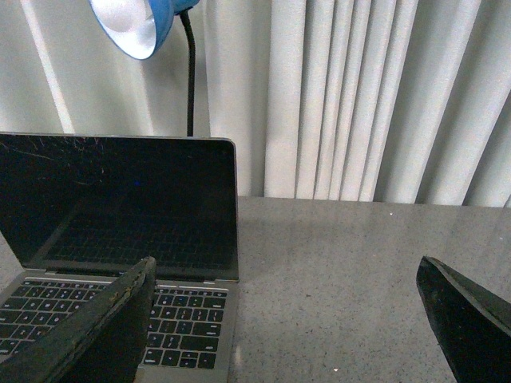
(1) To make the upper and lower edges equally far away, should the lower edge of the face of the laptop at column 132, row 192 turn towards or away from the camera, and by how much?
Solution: turn it towards the camera by 39°
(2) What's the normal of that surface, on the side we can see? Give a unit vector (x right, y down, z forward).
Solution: (-0.07, 0.59, -0.80)
